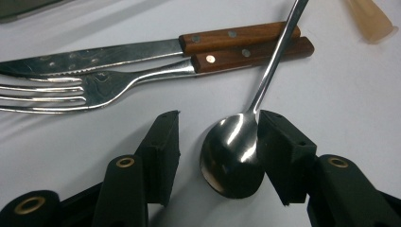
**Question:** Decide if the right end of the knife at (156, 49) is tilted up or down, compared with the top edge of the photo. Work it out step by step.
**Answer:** Ends: right (284, 29); left (0, 74)
Result: Up

